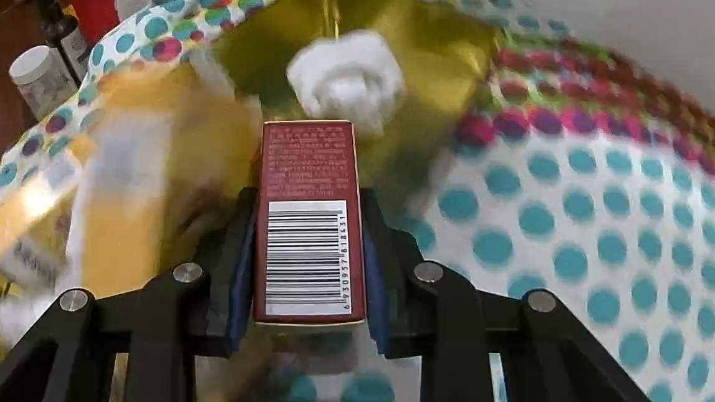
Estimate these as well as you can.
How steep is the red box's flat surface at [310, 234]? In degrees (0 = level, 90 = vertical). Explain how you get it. Normal (right, down, forward): [0.09, -0.40, -0.91]
Up: [0.04, -0.50, -0.87]
Result: 7 deg
